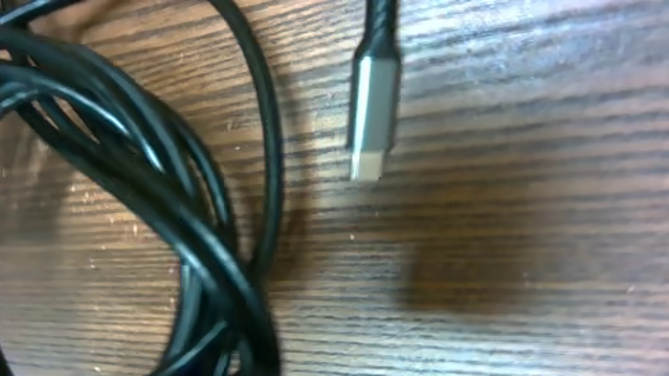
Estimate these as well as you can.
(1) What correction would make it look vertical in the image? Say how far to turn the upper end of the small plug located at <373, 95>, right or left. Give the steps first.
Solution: Ends: upper <382, 0>; lower <366, 181>
Result: turn it 5 deg left
